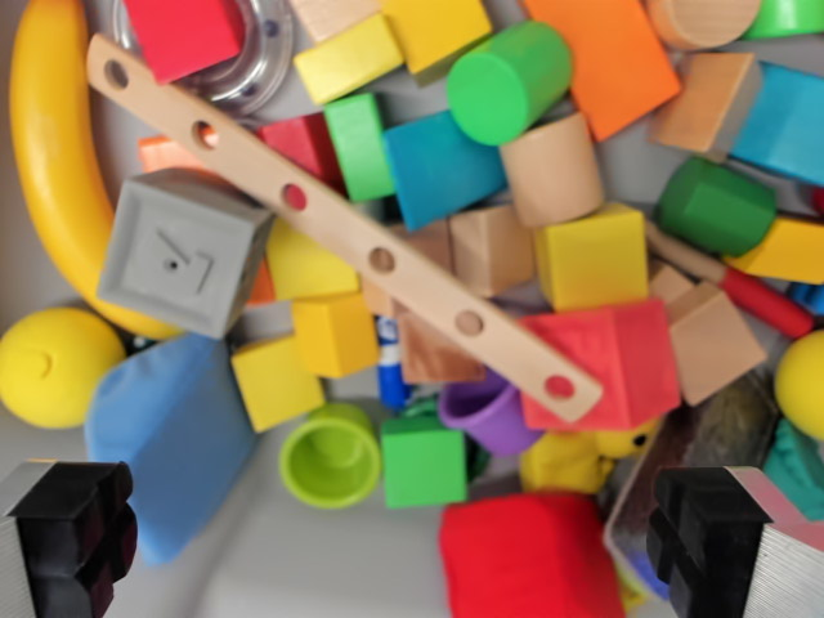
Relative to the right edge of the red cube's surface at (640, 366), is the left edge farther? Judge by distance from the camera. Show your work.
Normal (right, down, forward): (0.71, -0.11, -0.69)
Result: Nope
